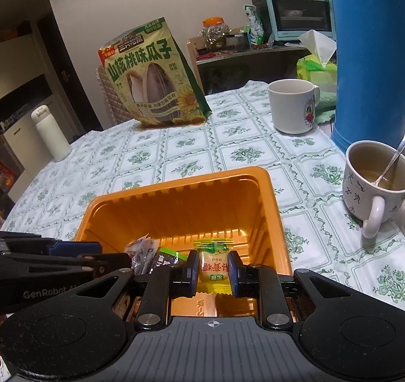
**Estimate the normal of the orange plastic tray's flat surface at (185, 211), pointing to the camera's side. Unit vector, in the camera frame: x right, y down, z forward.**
x=-0.09, y=0.47, z=-0.88

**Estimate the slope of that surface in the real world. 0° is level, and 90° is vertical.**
74 degrees.

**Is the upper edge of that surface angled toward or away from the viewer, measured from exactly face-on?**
Toward.

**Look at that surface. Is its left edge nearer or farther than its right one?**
Farther.

